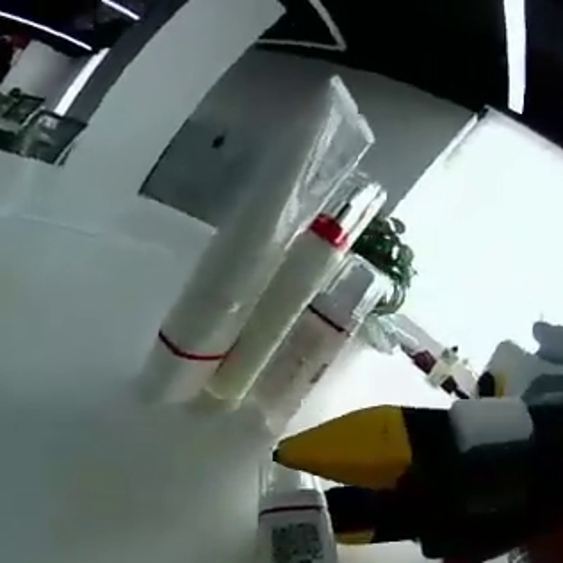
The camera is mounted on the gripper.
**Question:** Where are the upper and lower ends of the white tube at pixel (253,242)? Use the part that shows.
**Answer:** (366,97) and (159,403)

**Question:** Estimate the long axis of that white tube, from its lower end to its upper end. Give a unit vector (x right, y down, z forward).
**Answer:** [0.55, -0.83, -0.08]

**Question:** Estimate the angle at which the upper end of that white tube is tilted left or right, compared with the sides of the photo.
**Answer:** 34° right.

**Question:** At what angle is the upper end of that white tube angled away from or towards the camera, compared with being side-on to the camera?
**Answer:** 3° towards the camera.

